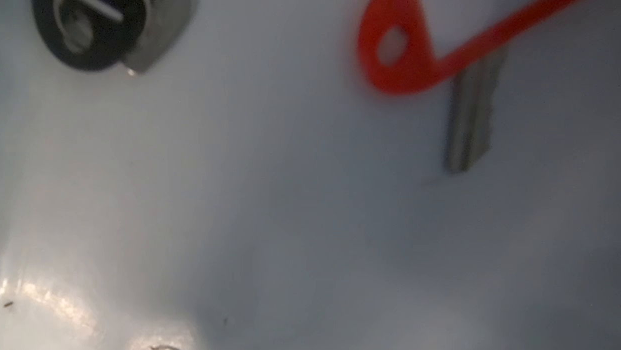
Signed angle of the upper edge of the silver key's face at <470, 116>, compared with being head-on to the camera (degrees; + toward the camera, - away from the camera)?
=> 8
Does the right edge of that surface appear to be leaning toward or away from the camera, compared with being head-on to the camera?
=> Away.
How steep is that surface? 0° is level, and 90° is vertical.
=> 2°.
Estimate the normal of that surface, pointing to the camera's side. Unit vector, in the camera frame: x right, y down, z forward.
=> x=0.35, y=0.18, z=-0.92
